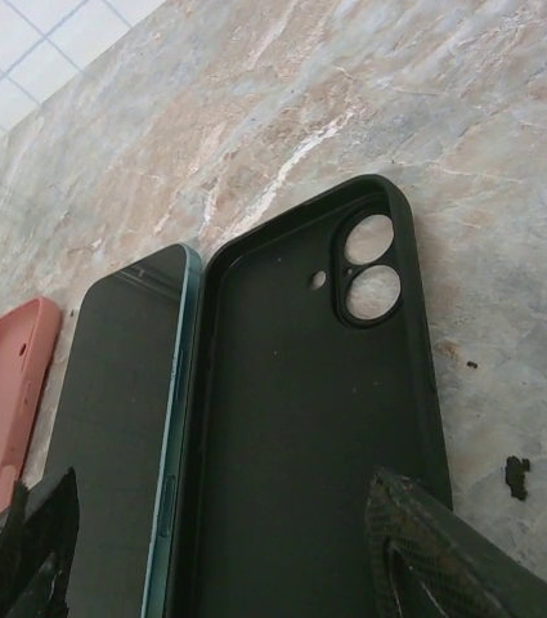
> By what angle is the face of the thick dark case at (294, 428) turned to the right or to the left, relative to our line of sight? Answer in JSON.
{"direction": "left", "degrees": 34}
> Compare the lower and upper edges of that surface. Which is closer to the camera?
lower
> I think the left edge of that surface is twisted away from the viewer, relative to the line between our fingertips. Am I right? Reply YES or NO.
YES
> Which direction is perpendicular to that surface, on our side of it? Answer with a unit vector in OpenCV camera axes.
(-0.58, -0.40, -0.71)
